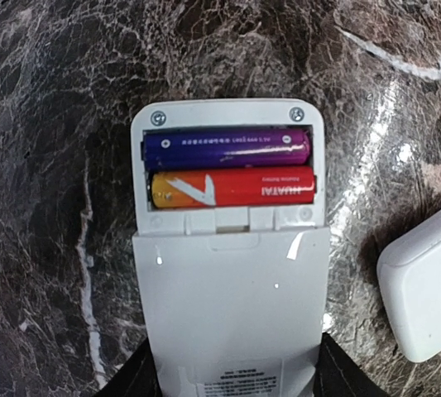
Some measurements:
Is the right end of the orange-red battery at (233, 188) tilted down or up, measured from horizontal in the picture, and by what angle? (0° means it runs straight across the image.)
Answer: 3 deg up
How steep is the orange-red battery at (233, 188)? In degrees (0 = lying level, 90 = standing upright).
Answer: 3 deg
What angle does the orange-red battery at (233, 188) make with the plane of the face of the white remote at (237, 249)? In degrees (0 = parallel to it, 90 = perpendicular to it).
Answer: 1 deg
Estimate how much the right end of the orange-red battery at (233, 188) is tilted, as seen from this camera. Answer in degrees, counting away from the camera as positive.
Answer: 3
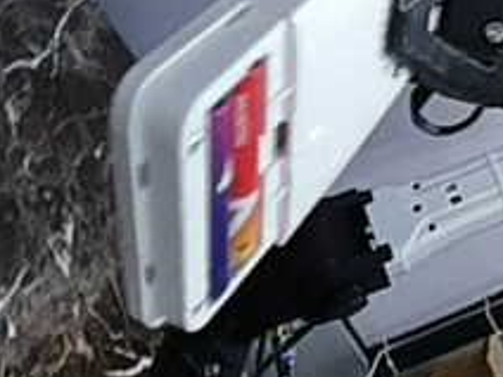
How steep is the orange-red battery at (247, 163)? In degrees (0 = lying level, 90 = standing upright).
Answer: 34 deg
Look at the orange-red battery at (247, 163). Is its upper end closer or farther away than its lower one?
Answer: closer
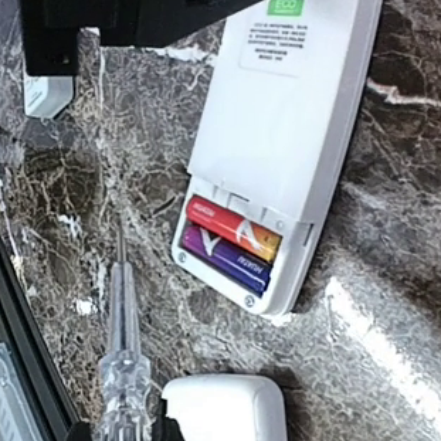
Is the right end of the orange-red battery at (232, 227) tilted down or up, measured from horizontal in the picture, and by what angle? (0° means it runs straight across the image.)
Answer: 28 deg down
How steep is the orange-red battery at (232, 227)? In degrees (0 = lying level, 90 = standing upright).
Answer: 1 deg
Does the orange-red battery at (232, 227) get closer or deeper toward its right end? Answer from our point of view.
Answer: closer
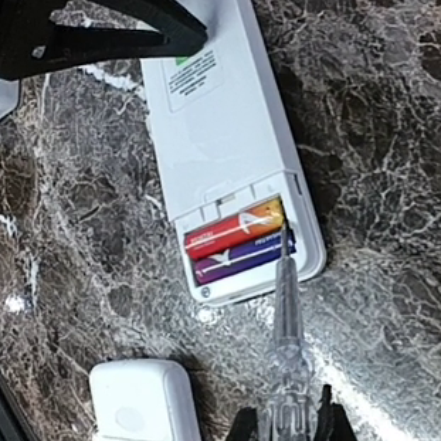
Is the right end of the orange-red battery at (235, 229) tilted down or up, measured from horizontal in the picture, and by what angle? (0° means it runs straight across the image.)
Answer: 22 deg up
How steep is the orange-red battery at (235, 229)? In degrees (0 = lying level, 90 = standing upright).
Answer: 1 deg
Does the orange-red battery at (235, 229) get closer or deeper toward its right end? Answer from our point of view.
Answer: closer
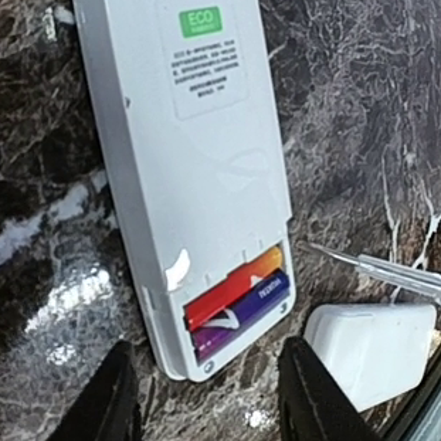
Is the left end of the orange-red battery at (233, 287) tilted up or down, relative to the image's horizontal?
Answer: down
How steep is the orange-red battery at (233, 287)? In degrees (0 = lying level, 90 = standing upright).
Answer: 1 deg
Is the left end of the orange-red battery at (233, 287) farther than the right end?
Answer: nope
